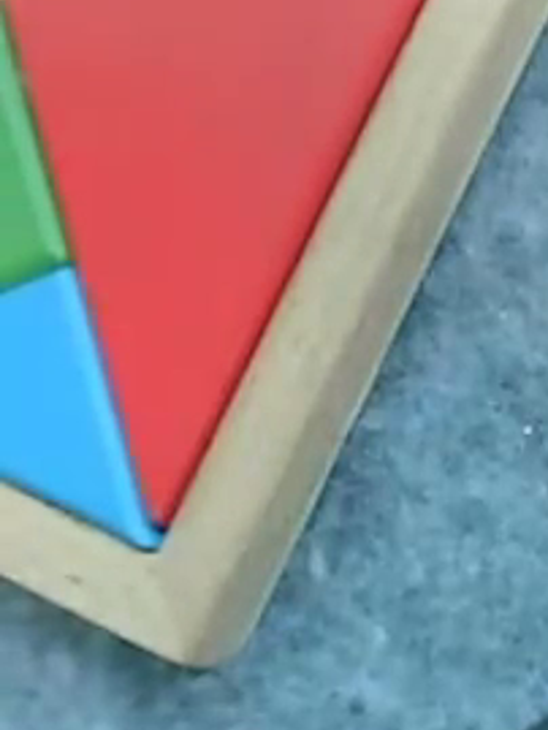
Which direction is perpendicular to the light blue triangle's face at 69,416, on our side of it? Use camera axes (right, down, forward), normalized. (-0.52, -0.12, -0.85)
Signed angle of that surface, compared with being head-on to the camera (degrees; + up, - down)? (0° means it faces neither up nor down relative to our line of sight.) 7
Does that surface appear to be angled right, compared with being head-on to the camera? no
